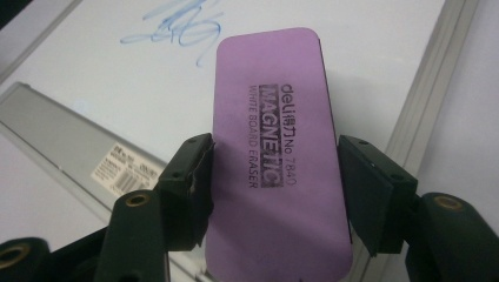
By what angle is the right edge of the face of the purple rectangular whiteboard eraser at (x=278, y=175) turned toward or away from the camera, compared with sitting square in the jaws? 11° toward
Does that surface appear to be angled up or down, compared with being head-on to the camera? Up
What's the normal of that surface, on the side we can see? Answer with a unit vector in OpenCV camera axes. (-0.18, -0.36, -0.91)
